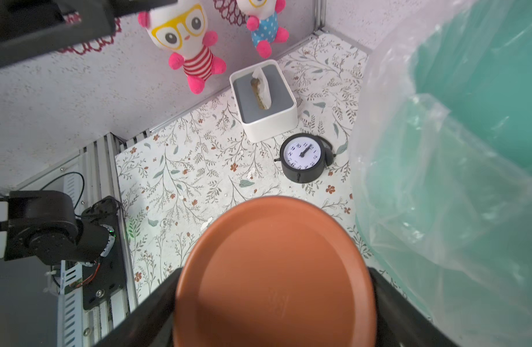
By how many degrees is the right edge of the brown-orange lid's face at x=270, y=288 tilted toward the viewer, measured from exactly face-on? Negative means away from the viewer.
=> 0
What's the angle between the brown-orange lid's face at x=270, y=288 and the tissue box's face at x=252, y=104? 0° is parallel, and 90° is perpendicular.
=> 14 degrees
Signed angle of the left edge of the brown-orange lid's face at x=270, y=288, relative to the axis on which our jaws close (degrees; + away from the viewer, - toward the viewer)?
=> -1
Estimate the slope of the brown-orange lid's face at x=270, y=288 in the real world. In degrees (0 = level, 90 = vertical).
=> 12 degrees
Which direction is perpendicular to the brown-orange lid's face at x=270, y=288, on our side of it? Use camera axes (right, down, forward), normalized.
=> x=-0.02, y=-0.41, z=-0.91
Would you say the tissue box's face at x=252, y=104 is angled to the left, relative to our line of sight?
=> yes
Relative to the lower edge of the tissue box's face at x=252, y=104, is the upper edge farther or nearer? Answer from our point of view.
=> farther
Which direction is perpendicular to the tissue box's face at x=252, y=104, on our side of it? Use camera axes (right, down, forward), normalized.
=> x=-0.24, y=-0.48, z=-0.84
